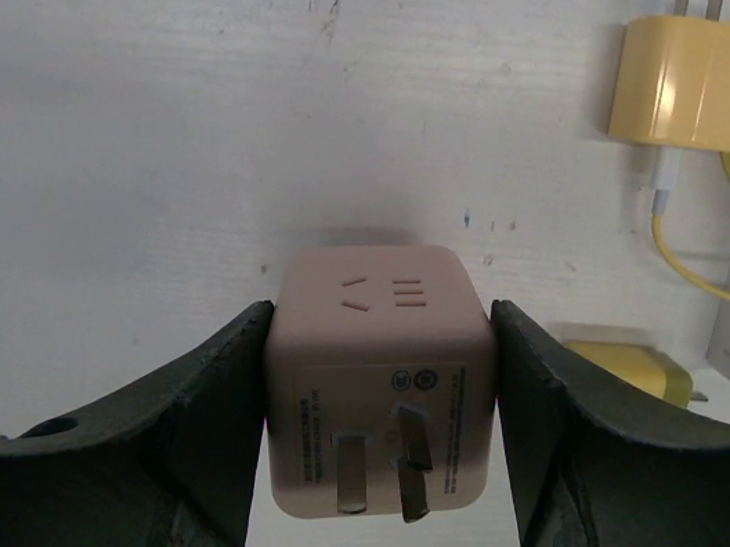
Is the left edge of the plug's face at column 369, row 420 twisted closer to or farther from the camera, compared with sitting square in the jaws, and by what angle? Closer by 5°.
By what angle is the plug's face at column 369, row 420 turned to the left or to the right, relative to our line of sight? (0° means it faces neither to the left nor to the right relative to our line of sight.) Right by 2°.
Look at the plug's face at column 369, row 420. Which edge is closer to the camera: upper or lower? Upper.
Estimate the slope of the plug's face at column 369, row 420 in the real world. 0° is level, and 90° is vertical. 4°.
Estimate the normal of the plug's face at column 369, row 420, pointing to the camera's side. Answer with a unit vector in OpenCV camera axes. x=0.01, y=0.39, z=-0.92
